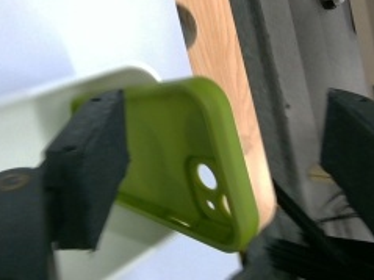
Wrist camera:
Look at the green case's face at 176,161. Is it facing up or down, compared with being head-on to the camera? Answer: down
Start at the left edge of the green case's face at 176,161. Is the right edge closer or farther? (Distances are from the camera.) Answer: closer
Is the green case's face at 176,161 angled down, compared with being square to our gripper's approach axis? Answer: yes
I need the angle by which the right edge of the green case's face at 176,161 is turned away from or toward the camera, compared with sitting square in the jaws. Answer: toward the camera by 44°
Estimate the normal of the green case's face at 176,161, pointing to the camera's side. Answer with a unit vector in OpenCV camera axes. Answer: (-0.71, 0.41, -0.57)
